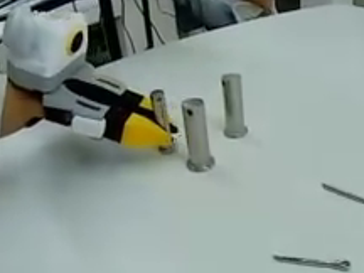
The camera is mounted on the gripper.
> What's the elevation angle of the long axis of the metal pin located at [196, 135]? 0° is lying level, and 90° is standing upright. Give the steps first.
Ends: upper [191, 98]; lower [201, 171]
Axis, lower to upper (right, down, forward): [-0.15, -0.87, -0.46]
Up: [-0.15, -0.87, -0.48]
Result: 89 degrees
